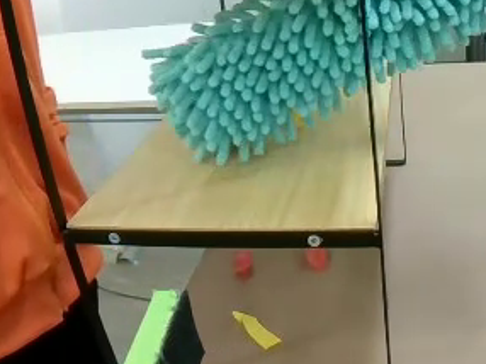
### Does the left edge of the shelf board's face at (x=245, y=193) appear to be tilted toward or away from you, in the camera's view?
Away from me

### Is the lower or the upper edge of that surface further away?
The upper edge

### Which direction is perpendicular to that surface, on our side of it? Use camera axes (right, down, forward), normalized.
(-0.14, -0.88, -0.46)

